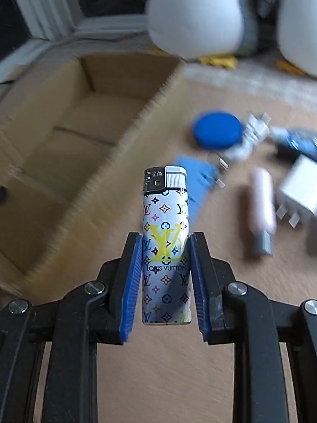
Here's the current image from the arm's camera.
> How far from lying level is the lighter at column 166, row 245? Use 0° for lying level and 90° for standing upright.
13 degrees
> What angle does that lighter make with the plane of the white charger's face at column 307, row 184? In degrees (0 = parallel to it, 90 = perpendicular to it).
12 degrees
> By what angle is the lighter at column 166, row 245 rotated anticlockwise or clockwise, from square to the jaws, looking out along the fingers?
0 degrees
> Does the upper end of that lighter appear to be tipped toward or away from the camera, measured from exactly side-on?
Away from the camera
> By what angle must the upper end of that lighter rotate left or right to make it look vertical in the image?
0 degrees
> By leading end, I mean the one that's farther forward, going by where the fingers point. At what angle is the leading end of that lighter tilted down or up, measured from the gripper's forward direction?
Up by 52 degrees
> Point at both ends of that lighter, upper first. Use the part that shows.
column 165, row 166 and column 166, row 324
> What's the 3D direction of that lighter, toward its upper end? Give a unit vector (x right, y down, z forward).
[0.00, -0.97, 0.26]
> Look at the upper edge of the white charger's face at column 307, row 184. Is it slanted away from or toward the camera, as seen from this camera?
Away from the camera
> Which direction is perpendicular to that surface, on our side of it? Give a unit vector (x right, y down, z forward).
[-0.16, -0.45, -0.88]
